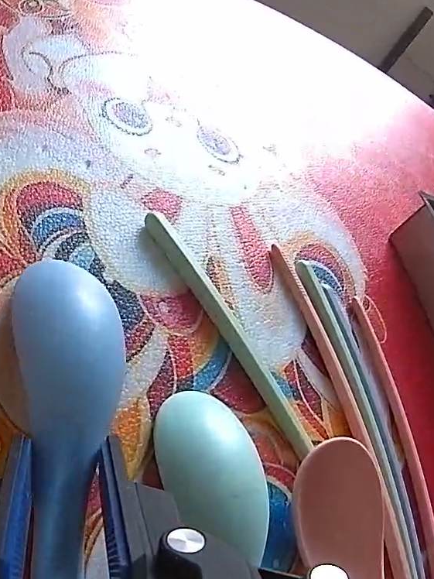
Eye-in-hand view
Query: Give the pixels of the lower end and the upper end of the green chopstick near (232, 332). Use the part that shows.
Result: (309, 454) and (146, 214)
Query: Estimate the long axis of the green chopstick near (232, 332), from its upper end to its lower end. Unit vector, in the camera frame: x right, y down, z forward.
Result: (0.58, 0.80, -0.15)
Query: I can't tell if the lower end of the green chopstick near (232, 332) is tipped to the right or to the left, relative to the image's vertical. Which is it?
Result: To the right
